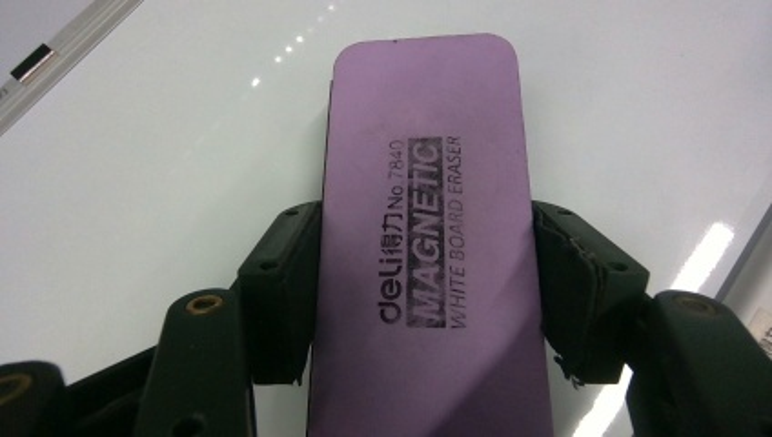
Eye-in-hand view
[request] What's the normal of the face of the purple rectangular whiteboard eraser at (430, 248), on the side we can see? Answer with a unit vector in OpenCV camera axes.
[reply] [-0.09, -0.29, -0.95]
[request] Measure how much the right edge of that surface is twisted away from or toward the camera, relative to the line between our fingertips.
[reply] 5 deg toward
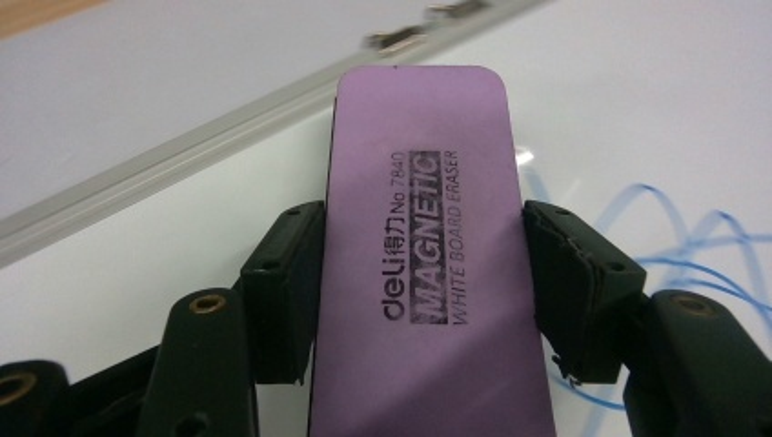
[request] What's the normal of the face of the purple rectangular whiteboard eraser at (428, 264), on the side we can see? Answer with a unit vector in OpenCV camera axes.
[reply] [0.00, -0.40, -0.92]
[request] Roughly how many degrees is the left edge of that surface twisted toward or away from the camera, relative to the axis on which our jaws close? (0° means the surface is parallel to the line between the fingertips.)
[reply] 0 deg
